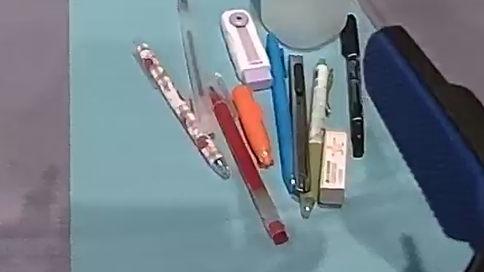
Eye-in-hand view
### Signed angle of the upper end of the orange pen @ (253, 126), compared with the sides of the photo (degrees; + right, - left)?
-20

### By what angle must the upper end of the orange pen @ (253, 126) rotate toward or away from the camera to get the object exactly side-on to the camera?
Turn it 29 deg toward the camera.

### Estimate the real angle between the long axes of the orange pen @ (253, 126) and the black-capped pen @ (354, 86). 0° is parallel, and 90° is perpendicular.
22 deg.

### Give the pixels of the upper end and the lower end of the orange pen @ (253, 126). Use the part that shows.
(238, 85) and (268, 167)

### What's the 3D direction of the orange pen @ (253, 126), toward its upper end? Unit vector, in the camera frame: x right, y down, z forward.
(-0.28, -0.84, 0.47)

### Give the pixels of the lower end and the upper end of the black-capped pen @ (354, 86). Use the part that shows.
(358, 157) and (347, 14)

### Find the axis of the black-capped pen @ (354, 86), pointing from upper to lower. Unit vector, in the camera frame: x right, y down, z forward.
(-0.09, 0.84, -0.54)

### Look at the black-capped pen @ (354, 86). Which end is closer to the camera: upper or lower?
The lower end.

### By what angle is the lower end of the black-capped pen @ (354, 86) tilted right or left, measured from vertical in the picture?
4 deg right.

